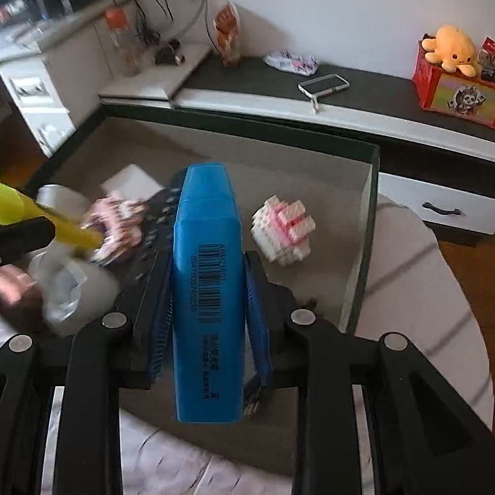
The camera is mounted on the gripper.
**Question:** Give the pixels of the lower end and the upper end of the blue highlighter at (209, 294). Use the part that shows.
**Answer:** (211, 423) and (206, 162)

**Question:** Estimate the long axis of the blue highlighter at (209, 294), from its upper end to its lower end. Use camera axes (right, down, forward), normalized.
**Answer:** x=0.07, y=0.96, z=-0.27

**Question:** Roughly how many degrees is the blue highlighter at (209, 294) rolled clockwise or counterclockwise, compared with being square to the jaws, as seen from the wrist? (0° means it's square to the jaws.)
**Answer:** counterclockwise by 1°

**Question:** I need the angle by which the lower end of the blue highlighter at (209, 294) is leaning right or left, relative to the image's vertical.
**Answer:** right by 1°

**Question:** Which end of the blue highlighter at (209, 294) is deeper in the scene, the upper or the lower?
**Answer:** the upper end

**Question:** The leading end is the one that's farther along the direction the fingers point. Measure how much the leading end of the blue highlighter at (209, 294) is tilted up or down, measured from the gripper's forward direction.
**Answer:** up by 47°

